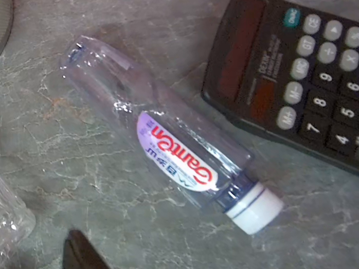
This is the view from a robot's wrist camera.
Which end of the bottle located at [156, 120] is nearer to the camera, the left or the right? Right.
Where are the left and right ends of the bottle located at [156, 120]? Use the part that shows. [70, 45] and [271, 221]
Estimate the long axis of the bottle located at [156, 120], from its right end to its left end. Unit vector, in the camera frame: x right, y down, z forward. x=-0.73, y=-0.67, z=0.13
